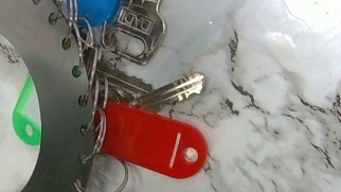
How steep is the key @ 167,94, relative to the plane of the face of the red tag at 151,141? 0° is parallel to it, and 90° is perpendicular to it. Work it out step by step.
Ends: right 205,80; left 131,107
Axis, left to right (right, down, forward): (0.89, -0.31, -0.32)
Other normal: (-0.24, 0.08, -0.97)
Result: 4 degrees
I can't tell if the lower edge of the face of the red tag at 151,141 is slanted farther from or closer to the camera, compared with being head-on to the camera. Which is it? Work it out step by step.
Normal (right, down, forward): (-0.24, 0.08, -0.97)
Result: Farther from the camera
